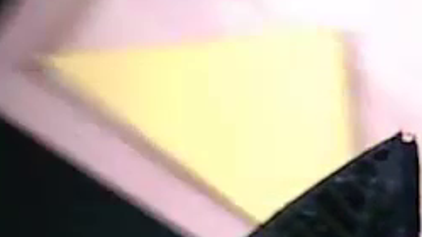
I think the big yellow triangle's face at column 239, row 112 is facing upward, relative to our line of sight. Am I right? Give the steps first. Normal (right, down, forward): [-0.22, 0.18, -0.96]
Result: No.
